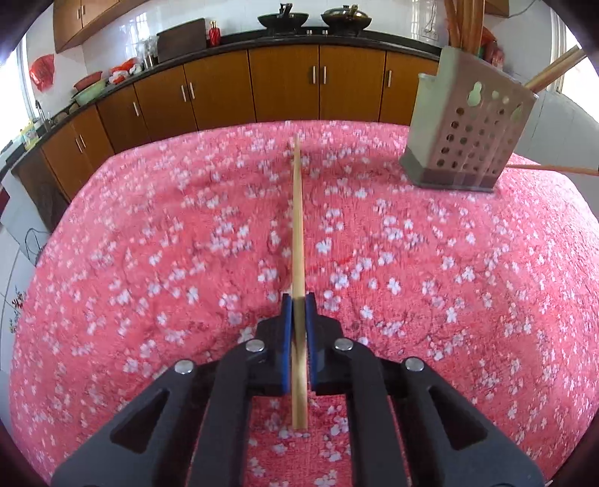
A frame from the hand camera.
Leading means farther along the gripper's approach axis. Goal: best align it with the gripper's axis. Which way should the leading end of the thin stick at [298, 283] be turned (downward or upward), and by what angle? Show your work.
Ends: upper [297, 136]; lower [300, 429]
Axis, lower to upper (right, down, forward): (-0.01, -0.79, 0.61)
Fingers: (-0.02, -0.26, 0.97)
Result: turn it 37° downward
